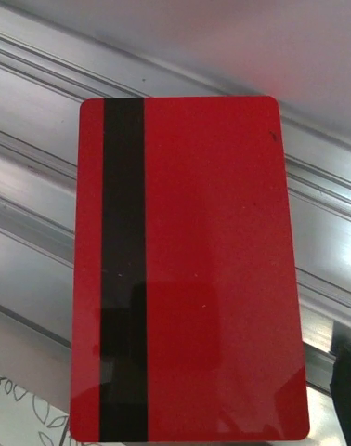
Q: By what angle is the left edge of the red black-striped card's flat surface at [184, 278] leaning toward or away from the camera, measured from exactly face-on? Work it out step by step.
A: Normal (right, down, forward): x=0.04, y=-0.26, z=-0.97
Result: Toward the camera by 4°
